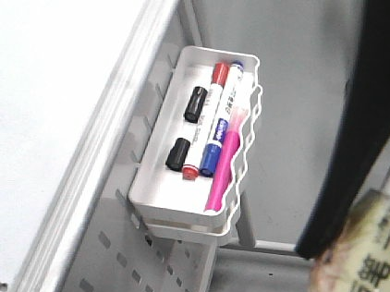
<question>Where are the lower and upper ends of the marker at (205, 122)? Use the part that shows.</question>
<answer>(186, 179) and (224, 63)</answer>
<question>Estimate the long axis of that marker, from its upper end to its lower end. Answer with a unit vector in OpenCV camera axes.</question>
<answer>[-0.27, 0.79, -0.56]</answer>
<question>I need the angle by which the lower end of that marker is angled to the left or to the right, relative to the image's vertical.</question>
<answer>left by 18°</answer>
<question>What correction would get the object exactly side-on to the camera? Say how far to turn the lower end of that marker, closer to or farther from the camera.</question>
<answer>turn it farther from the camera by 38°</answer>
